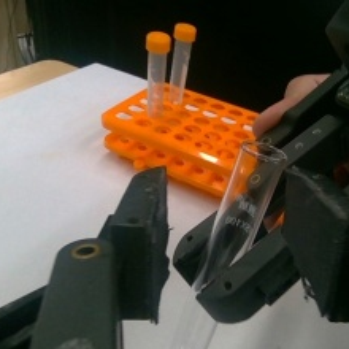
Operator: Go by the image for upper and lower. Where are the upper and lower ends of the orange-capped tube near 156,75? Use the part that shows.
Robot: 158,32 and 154,116
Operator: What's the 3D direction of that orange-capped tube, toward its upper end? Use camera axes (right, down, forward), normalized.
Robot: [0.09, -0.70, -0.71]
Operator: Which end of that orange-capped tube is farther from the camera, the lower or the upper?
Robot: Lower.
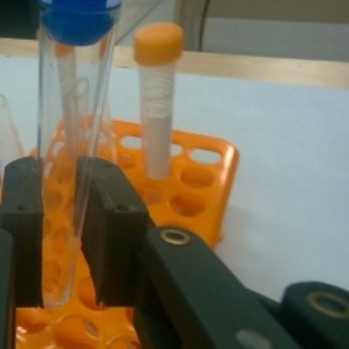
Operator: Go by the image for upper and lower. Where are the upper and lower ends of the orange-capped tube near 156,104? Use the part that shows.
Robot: 158,23 and 155,178
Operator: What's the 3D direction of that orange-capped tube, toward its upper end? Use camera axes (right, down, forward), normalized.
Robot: [0.05, -0.69, -0.72]
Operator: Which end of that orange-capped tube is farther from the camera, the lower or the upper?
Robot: Lower.
